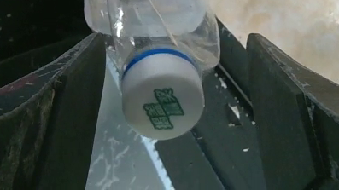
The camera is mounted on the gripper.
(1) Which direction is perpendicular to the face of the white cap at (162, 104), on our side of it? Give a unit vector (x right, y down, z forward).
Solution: [0.00, 0.46, -0.89]
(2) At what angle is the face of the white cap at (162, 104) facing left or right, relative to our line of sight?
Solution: 1° left
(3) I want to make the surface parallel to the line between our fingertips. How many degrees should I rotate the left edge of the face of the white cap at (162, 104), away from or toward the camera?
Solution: turn it 2° away from the camera
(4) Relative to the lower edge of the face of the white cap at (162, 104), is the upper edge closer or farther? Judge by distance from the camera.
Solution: closer
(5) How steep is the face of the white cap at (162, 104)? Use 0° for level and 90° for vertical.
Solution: 57°
